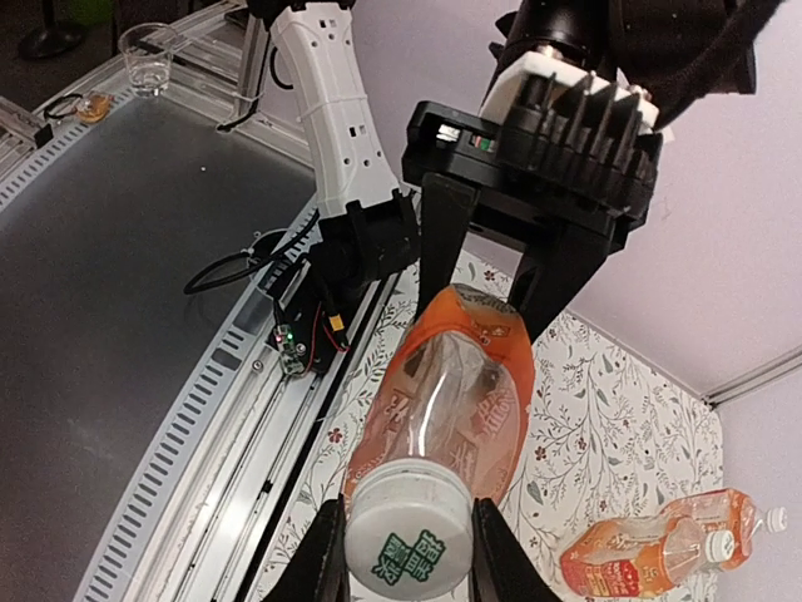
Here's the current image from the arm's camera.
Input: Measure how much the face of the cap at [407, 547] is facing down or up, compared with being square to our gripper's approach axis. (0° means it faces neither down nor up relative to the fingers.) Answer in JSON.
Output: {"direction": "up", "degrees": 26}
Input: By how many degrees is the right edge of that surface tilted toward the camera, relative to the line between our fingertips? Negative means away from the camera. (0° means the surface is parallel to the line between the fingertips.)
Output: 1
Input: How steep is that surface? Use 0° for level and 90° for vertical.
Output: 37°
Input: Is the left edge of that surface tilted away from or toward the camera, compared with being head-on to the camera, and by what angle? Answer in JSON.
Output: {"direction": "away", "degrees": 1}
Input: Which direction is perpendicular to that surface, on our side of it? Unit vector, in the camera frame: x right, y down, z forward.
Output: (-0.03, -0.01, -1.00)
